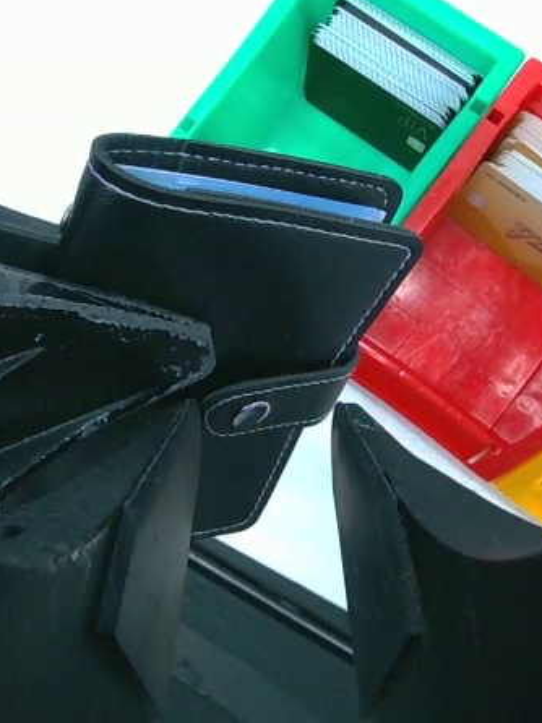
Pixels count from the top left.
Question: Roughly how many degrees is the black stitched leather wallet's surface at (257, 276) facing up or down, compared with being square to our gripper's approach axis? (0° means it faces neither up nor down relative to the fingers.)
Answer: 3° up

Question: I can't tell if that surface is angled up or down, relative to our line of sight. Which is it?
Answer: Down

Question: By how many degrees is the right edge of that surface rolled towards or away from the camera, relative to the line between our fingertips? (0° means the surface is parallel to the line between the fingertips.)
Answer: 21° away from the camera

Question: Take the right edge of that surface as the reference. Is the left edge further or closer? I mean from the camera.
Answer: Closer

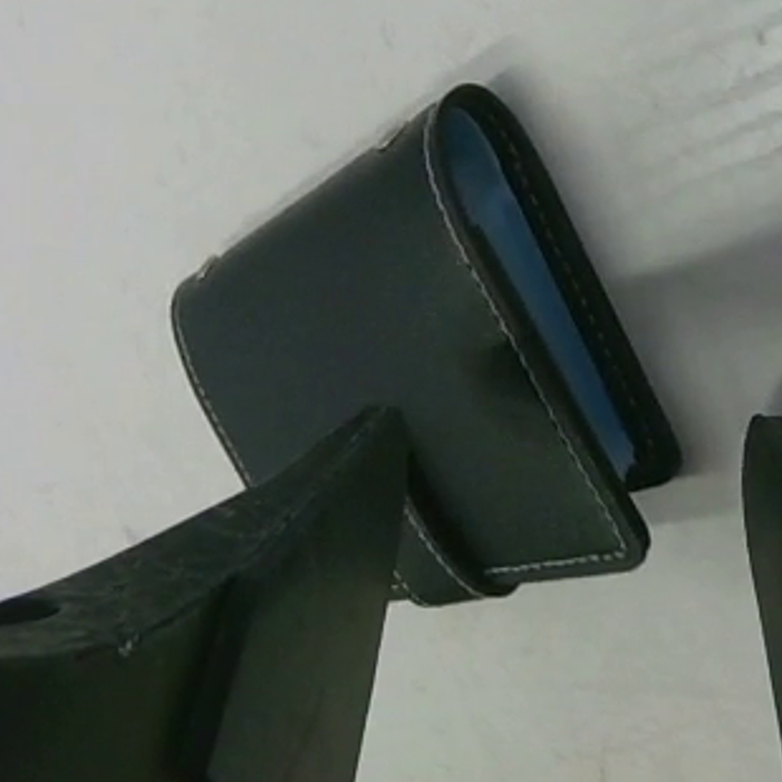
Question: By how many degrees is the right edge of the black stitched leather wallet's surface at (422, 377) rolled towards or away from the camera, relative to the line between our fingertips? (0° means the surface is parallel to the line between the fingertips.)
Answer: 36° towards the camera

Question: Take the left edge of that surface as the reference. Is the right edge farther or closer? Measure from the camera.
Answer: Closer

